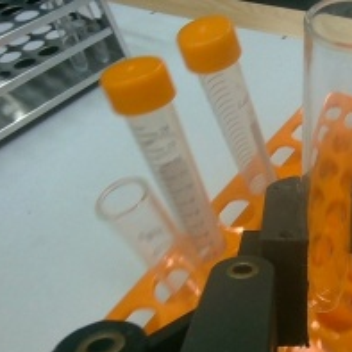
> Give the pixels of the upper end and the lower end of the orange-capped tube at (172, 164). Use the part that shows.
(125, 59) and (214, 258)
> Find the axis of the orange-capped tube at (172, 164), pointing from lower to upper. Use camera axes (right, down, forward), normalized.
(-0.32, -0.77, -0.55)
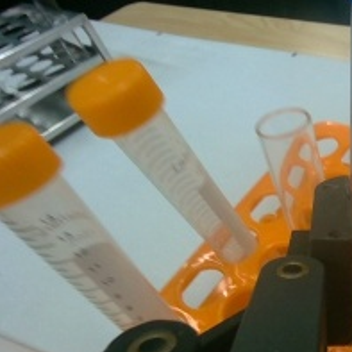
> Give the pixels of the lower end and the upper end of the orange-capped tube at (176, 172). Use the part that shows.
(245, 256) and (93, 70)
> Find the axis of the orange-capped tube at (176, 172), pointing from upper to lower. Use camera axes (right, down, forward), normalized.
(0.48, 0.63, 0.61)
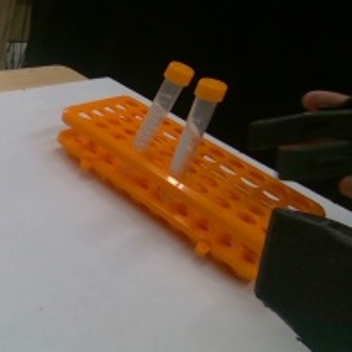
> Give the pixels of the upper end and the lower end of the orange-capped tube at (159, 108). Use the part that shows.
(184, 64) and (136, 149)
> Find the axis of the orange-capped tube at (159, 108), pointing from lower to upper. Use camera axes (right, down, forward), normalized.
(0.47, -0.74, -0.48)
